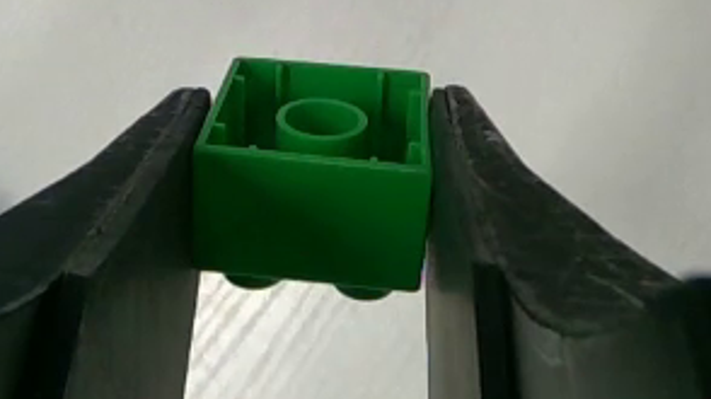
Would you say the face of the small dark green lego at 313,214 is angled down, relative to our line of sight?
Yes.
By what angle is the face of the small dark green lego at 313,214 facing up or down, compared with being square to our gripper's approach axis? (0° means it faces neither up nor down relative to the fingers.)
31 deg up.
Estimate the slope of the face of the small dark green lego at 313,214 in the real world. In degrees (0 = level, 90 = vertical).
32 deg.
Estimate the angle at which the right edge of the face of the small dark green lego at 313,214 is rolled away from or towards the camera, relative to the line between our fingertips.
3 deg towards the camera.
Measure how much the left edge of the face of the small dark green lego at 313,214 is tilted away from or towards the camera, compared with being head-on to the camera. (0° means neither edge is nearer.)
5 deg away from the camera.
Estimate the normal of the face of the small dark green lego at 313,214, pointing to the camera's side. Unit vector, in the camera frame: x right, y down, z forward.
(-0.04, 0.51, -0.86)
